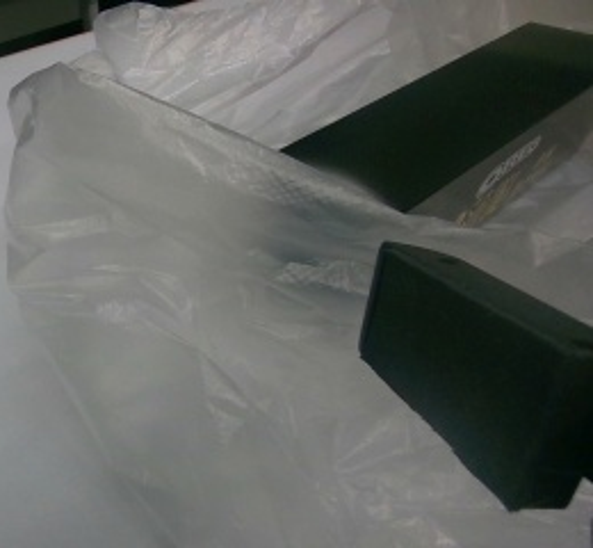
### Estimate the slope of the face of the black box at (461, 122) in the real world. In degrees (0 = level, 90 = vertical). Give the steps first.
Normal (right, down, forward): x=0.24, y=-0.69, z=-0.68
Up: x=0.22, y=-0.72, z=-0.66
Result: 2°

